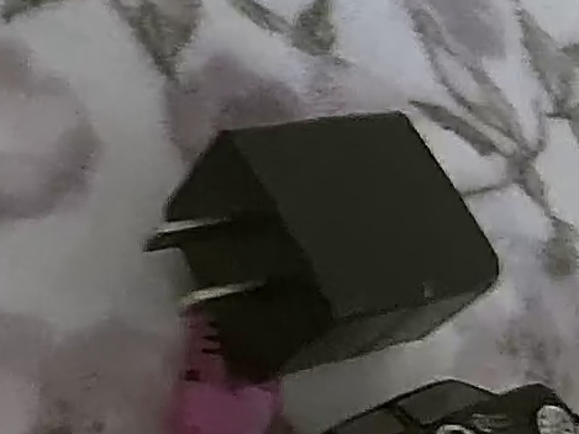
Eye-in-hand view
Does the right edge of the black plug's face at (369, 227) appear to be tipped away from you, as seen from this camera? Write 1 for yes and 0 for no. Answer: 1
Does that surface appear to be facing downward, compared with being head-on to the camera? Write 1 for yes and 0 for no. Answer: 0
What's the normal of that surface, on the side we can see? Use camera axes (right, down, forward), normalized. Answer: (0.52, -0.52, -0.67)
